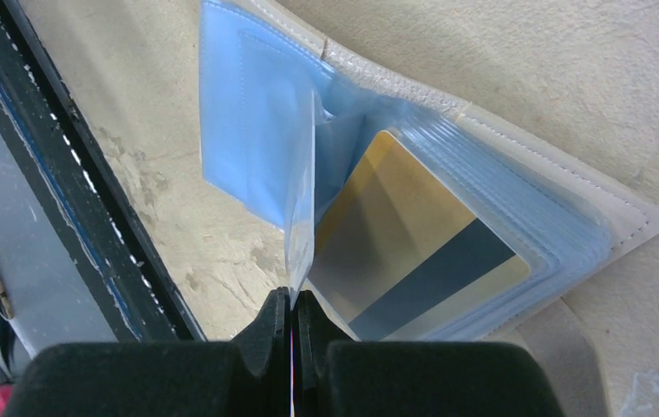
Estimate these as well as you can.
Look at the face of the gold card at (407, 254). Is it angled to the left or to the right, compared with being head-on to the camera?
to the left
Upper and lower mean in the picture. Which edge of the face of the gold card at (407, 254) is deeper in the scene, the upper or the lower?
the lower edge
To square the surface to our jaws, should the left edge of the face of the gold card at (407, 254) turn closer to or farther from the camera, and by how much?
turn it closer to the camera by 43°
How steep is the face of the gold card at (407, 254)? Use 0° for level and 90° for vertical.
8°
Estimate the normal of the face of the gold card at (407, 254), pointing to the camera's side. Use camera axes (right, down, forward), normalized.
x=-0.61, y=0.26, z=-0.75
